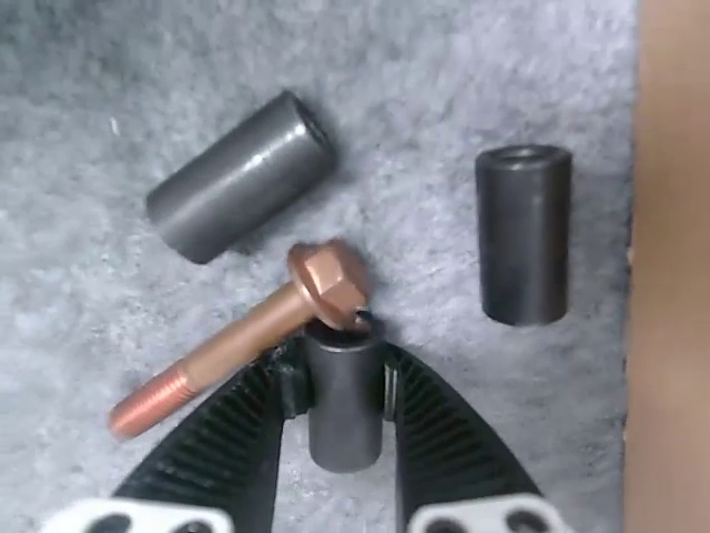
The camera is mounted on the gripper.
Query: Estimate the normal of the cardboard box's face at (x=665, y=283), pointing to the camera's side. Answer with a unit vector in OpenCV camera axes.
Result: x=-0.98, y=0.16, z=0.07
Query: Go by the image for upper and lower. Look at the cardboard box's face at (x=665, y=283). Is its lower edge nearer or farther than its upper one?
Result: farther
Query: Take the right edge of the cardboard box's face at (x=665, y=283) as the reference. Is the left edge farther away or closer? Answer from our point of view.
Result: farther away
